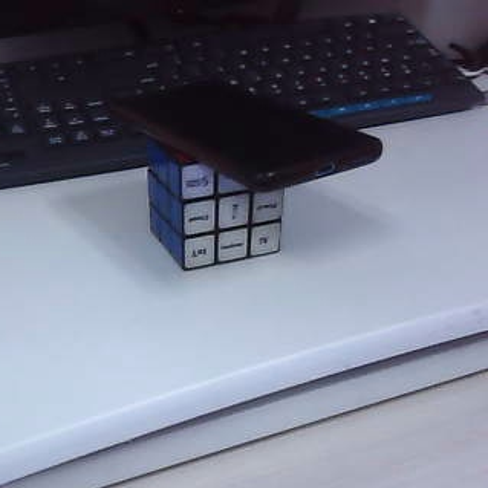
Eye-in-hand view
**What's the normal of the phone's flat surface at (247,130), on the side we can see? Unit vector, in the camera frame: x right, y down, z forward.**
x=0.03, y=-0.88, z=-0.47

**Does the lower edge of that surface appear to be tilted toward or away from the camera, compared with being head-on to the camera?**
toward the camera

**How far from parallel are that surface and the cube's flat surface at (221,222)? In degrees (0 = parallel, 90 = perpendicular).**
87°

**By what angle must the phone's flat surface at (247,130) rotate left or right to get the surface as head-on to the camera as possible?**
turn it left by 3°

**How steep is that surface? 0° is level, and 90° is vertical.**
2°

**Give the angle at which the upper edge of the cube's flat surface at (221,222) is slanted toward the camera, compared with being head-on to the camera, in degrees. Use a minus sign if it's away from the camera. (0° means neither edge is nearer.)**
23

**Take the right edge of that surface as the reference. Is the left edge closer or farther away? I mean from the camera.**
closer

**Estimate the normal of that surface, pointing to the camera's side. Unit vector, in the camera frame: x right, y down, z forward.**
x=0.40, y=0.39, z=-0.83

